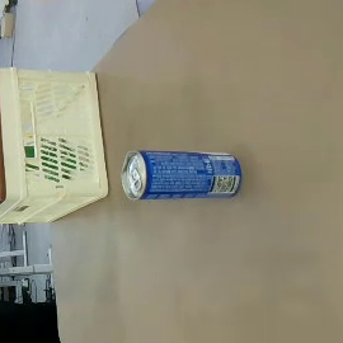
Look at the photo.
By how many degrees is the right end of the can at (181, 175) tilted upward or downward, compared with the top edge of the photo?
4 degrees downward
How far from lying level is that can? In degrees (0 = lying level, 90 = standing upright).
83 degrees
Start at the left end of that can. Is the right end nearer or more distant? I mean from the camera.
more distant
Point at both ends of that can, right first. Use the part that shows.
(240, 179) and (122, 172)
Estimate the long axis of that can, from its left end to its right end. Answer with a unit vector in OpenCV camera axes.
[0.90, 0.05, 0.44]
